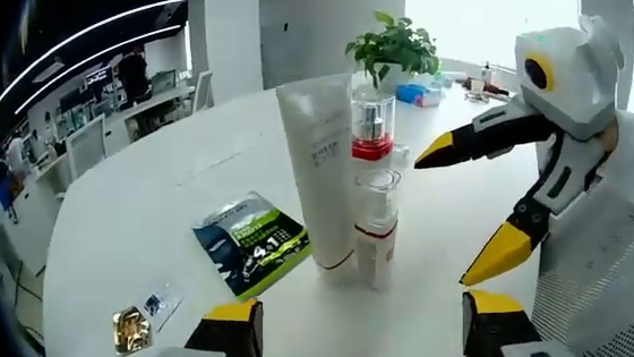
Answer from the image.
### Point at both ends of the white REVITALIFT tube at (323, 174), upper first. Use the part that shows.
(315, 76) and (336, 271)

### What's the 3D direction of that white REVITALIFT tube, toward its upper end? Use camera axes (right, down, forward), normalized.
(-0.11, -0.87, -0.49)

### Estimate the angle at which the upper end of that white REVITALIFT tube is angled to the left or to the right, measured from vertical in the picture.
6° left

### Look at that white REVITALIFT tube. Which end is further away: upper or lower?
lower

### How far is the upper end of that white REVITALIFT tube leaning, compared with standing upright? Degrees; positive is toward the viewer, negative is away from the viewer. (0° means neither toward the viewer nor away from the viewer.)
-3

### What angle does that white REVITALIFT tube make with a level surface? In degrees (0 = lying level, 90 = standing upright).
87°

